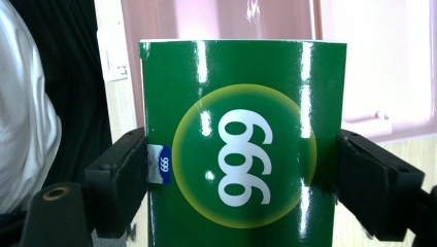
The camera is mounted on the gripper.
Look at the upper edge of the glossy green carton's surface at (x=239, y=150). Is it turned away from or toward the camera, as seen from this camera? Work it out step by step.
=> Normal (right, down, forward): (0.00, 0.15, -0.99)
Result: toward
